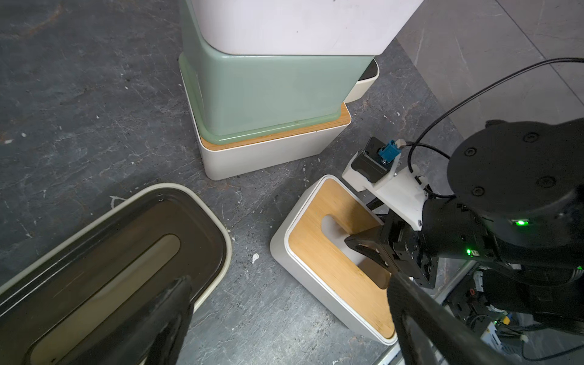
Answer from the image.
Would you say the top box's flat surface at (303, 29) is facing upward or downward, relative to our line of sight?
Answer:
Downward.
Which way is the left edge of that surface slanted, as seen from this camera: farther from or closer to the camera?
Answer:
Closer to the camera.
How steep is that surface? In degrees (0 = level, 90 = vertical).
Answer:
87 degrees.
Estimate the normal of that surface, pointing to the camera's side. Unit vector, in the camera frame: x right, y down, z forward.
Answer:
[0.37, 0.89, -0.27]
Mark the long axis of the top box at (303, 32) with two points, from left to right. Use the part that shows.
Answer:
(196, 30) and (413, 35)
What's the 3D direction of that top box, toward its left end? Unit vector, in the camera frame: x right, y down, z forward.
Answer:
[-0.89, 0.25, -0.39]
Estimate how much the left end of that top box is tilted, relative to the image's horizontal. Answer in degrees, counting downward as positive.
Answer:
-1
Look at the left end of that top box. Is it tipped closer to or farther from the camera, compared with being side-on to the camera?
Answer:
Closer to the camera.
